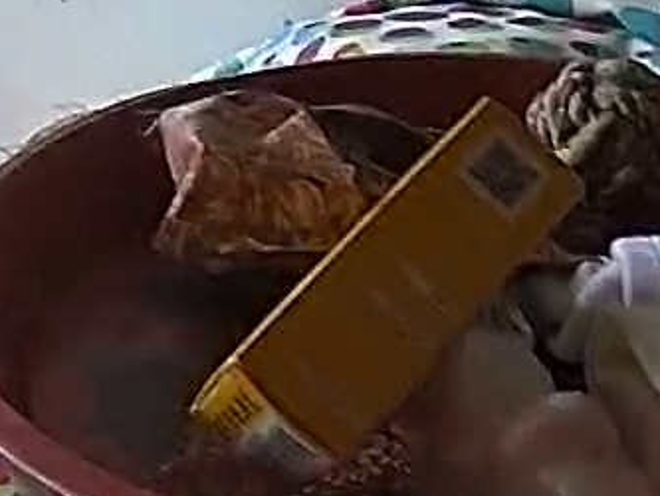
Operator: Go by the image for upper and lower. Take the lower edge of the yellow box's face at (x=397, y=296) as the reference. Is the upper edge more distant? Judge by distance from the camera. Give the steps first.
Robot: Normal (right, down, forward): [0.34, -0.22, -0.91]
Result: yes
